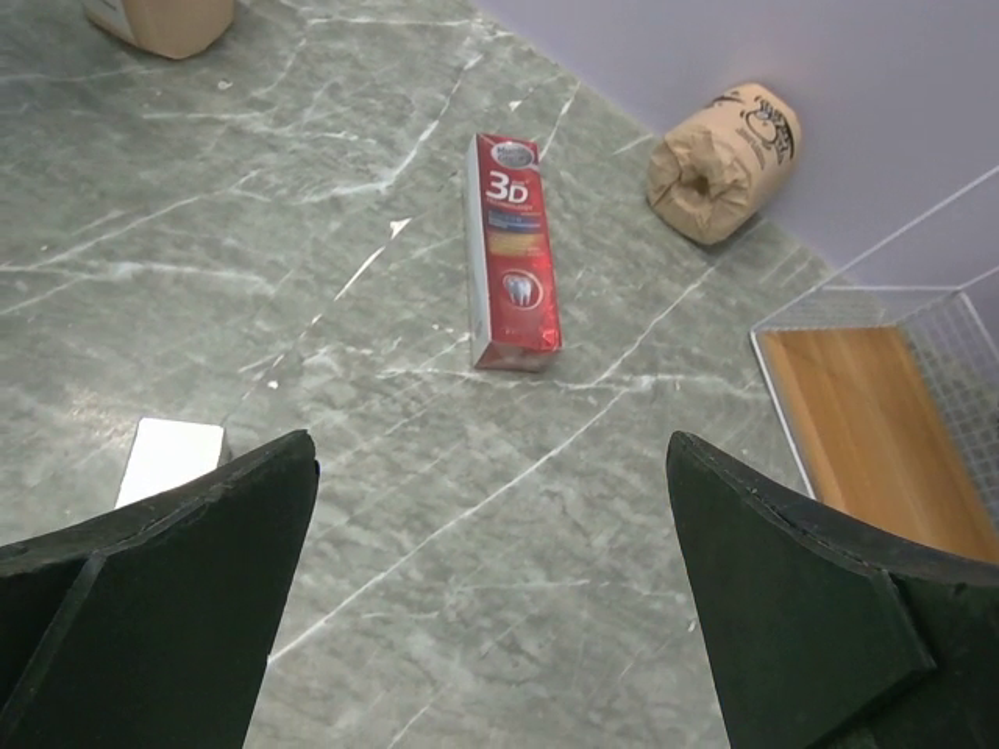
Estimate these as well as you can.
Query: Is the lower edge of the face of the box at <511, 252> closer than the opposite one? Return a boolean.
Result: True
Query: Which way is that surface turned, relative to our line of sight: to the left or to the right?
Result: To the right.
